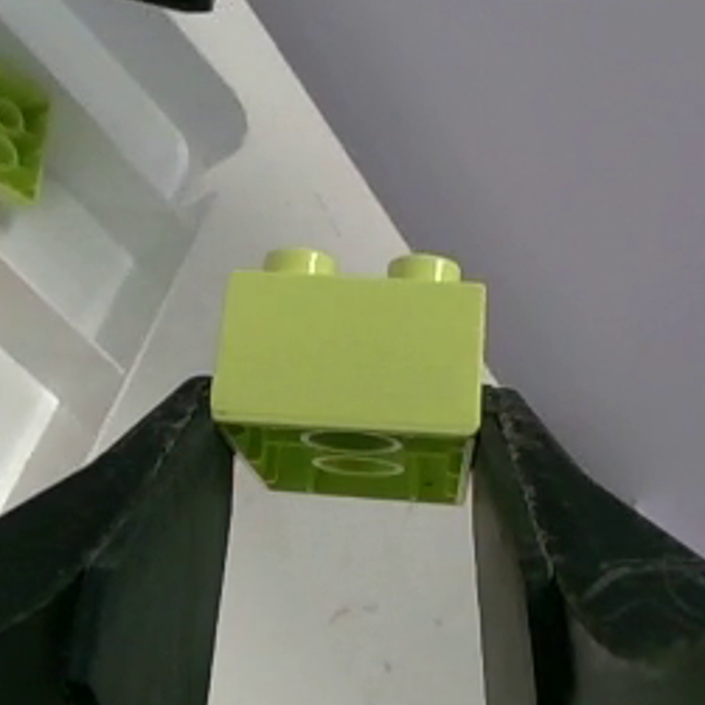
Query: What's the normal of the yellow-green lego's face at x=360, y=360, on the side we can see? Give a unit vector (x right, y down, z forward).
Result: (-0.07, -0.30, -0.95)
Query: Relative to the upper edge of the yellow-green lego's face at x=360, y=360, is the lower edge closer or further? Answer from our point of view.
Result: closer
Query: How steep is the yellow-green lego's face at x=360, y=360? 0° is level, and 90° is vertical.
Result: 57 degrees
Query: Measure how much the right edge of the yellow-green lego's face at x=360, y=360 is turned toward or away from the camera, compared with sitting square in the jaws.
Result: toward by 2 degrees
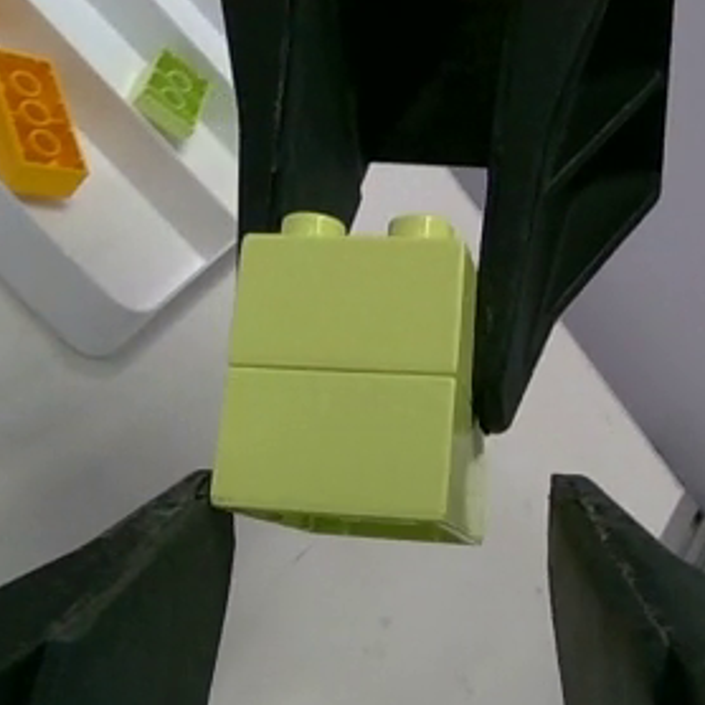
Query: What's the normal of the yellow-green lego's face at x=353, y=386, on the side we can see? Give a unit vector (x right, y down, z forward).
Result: (-0.25, -0.21, -0.94)
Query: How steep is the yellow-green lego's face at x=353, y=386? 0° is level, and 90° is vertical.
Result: 59 degrees
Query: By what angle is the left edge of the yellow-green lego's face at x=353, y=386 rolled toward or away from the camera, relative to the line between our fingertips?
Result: away by 10 degrees
